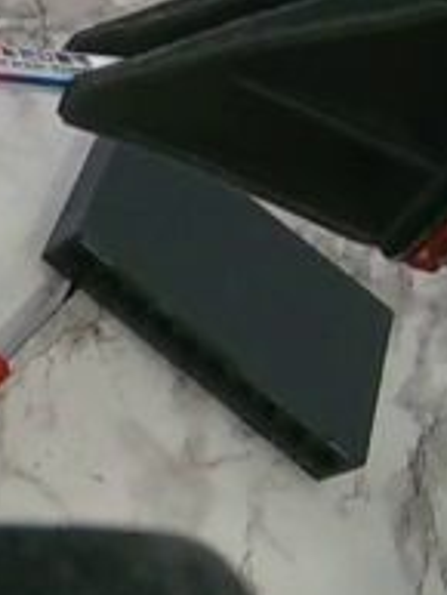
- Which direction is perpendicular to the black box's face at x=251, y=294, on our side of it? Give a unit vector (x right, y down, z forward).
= x=0.70, y=-0.40, z=-0.59
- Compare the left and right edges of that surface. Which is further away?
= right
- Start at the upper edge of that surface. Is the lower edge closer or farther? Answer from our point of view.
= closer
